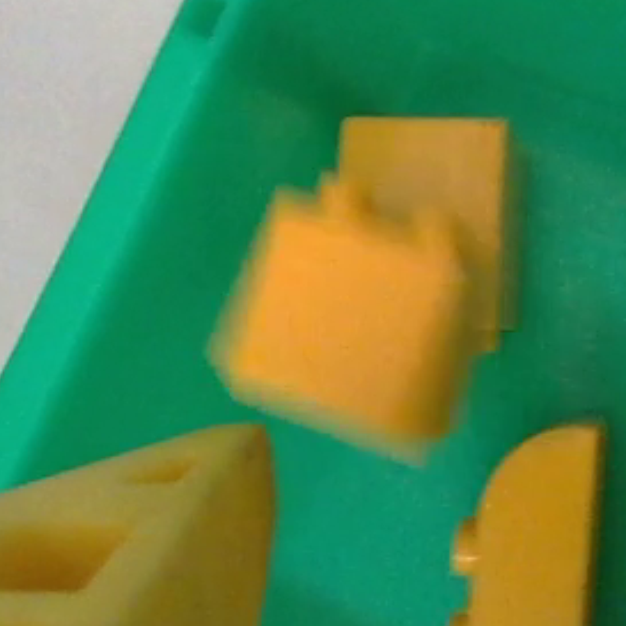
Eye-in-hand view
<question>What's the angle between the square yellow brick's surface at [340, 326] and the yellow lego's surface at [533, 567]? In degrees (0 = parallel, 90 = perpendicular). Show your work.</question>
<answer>Normal (right, down, forward): [-0.30, 0.04, -0.95]
Other normal: [-0.39, -0.04, -0.92]
Result: 7°.</answer>
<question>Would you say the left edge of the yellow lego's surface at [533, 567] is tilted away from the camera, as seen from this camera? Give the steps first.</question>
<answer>Normal (right, down, forward): [-0.39, -0.04, -0.92]
Result: Yes.</answer>
